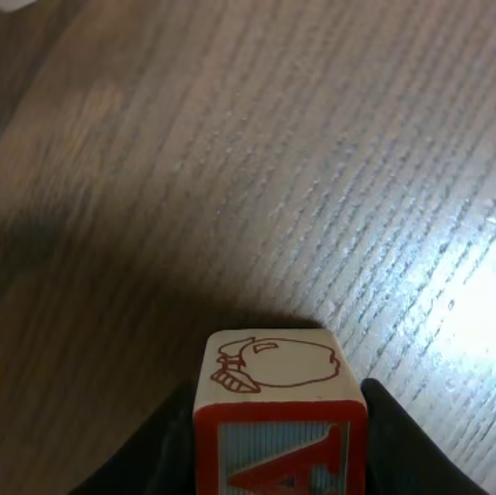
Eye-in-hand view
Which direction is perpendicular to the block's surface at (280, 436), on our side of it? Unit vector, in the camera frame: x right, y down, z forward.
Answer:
(-0.02, 0.17, -0.98)
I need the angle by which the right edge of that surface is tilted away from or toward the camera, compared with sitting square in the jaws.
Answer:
2° away
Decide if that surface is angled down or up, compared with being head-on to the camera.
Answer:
down
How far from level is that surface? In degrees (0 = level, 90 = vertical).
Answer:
2°
